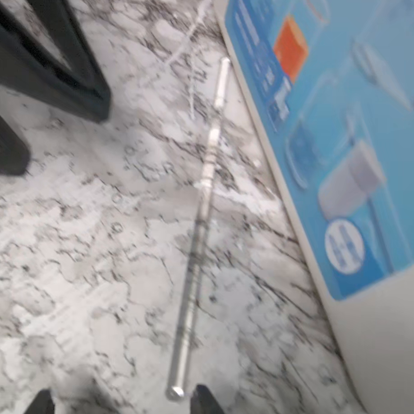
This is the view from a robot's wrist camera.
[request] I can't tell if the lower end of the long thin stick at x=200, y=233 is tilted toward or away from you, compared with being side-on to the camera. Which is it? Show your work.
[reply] Ends: lower x=175, y=401; upper x=225, y=57
Axis, upper to lower (right, down, forward): x=-0.11, y=0.80, z=-0.59
Result: Toward.
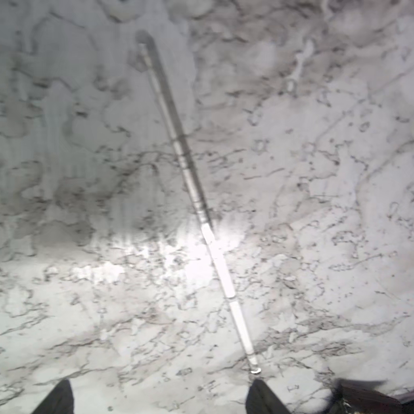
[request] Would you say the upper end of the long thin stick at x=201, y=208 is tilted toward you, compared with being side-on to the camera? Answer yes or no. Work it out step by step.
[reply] Ends: upper x=141, y=30; lower x=256, y=373
Axis, lower to upper (right, down, forward): x=-0.31, y=-0.87, z=-0.39
Result: Yes.
